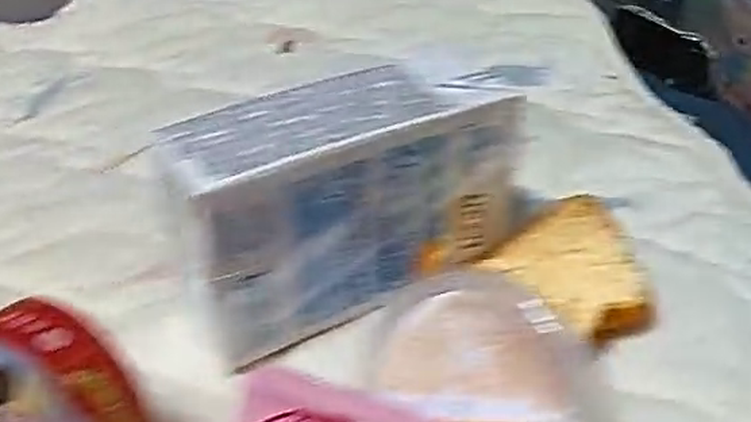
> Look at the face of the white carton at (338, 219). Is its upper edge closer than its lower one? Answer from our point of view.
Yes
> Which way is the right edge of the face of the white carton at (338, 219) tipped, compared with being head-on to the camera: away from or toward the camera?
Away from the camera
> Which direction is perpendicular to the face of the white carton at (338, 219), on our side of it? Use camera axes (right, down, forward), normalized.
[0.54, 0.45, -0.71]
